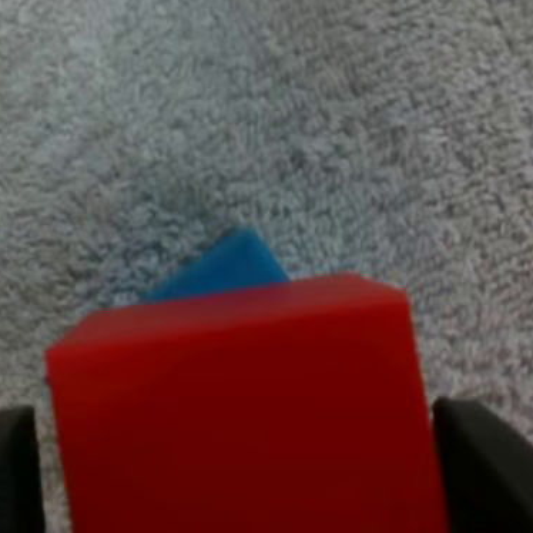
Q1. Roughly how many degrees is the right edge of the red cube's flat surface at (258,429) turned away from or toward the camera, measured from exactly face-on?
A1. 2 deg away from the camera

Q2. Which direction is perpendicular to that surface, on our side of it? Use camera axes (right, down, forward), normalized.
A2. (0.05, 0.00, -1.00)

